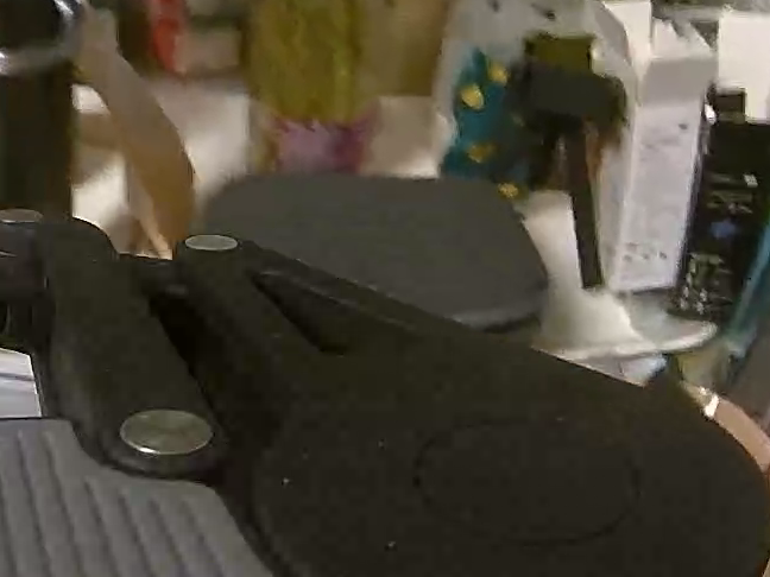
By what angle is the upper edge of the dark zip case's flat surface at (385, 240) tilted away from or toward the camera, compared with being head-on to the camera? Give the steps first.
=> Normal (right, down, forward): (0.12, -0.78, -0.61)
Result: away from the camera by 55 degrees
